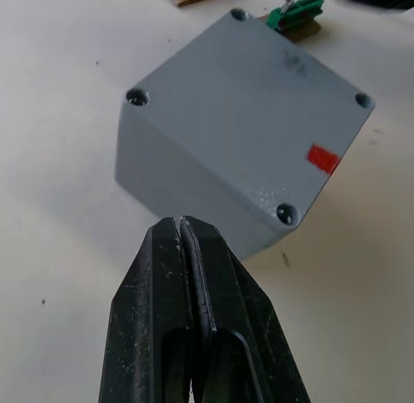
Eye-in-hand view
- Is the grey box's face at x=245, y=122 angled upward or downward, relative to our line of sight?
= Up.
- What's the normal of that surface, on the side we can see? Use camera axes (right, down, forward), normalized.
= (0.35, -0.40, -0.85)
